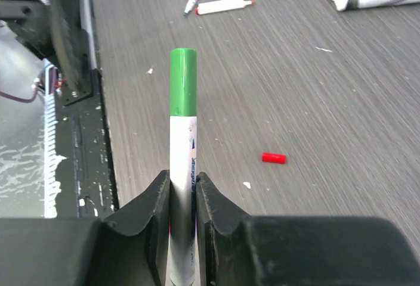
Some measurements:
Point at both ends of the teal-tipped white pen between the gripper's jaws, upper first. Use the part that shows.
184,48 and 181,285
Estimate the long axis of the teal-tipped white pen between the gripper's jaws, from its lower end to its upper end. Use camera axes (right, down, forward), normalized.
x=0.03, y=-0.99, z=-0.14
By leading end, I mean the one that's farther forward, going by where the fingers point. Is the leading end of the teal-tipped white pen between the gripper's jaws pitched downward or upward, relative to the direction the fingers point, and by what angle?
Upward by 49°
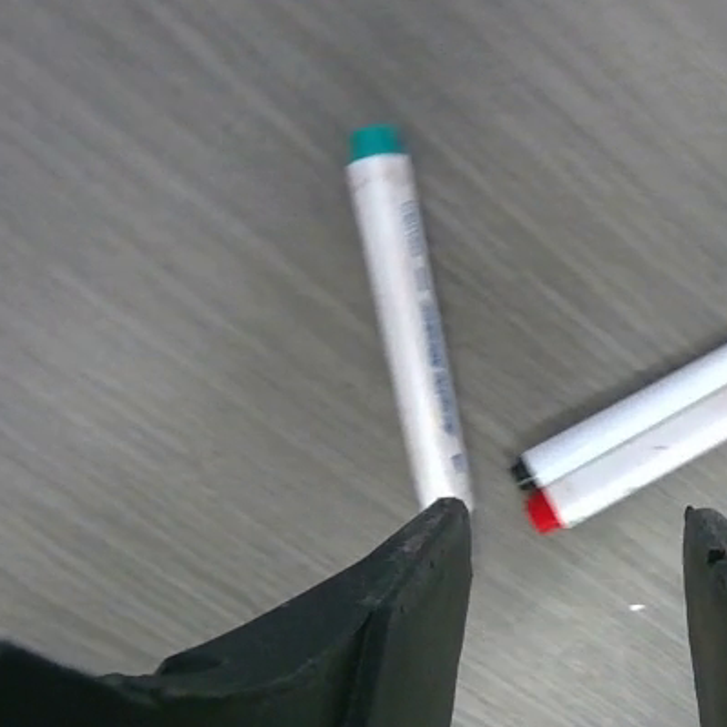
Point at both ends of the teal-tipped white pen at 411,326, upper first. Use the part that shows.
371,127 and 449,512
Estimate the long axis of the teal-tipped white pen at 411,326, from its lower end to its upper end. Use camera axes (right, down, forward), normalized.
x=-0.20, y=-0.97, z=-0.12
